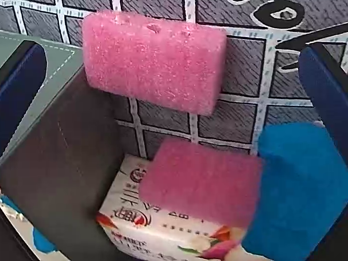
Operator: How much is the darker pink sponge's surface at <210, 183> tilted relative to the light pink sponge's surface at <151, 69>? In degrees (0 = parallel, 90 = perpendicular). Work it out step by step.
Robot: Normal (right, down, forward): (-0.07, -0.60, -0.80)
Other normal: (-0.31, 0.63, -0.71)
Result: 78°
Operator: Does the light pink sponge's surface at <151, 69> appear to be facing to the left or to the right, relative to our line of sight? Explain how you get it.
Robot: Normal (right, down, forward): (-0.31, 0.63, -0.71)
Result: Left
